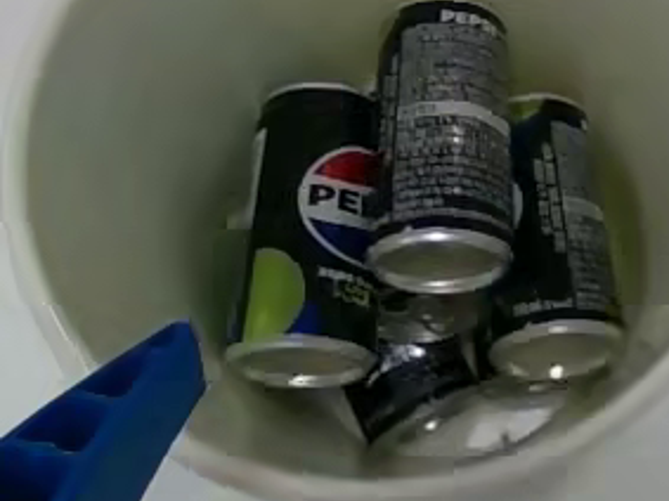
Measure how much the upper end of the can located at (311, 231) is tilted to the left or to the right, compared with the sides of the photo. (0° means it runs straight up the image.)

right by 5 deg

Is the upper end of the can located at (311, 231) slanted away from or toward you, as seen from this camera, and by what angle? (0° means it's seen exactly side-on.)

away by 23 deg

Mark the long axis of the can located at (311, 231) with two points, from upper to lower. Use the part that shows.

(323, 84) and (298, 386)

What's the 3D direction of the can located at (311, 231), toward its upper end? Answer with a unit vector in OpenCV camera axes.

x=0.04, y=-0.93, z=0.37

